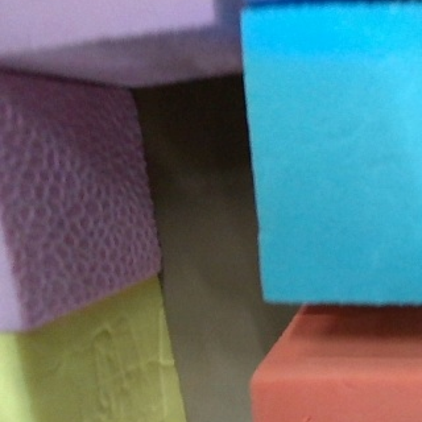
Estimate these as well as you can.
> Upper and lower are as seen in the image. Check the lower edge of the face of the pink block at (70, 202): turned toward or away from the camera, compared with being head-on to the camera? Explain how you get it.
Normal (right, down, forward): [0.91, -0.09, -0.41]
Result: toward
